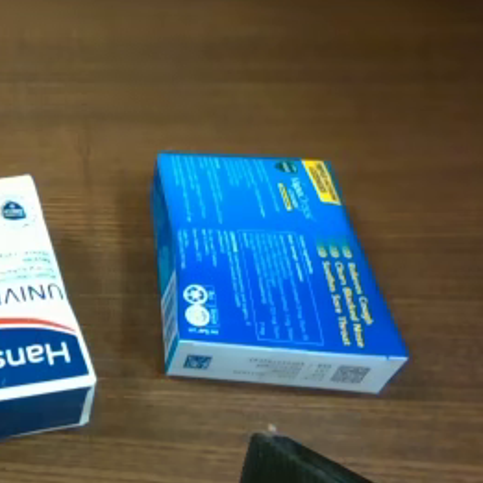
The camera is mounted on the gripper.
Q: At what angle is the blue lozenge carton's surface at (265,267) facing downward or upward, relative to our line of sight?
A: 41 degrees upward.
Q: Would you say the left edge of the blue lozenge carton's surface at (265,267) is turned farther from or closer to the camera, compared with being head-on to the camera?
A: Closer to the camera.
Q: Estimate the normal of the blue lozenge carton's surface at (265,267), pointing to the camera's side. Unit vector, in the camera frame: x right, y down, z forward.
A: (0.27, -0.66, -0.70)
